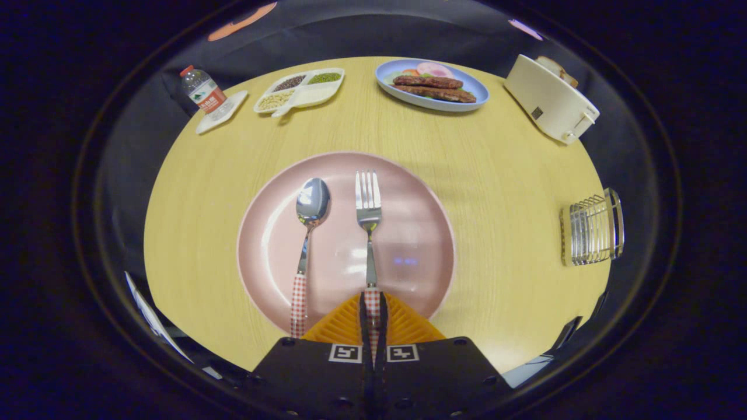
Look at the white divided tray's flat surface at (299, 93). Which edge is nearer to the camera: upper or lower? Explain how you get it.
Normal (right, down, forward): [0.02, -0.26, -0.97]
Result: the lower edge
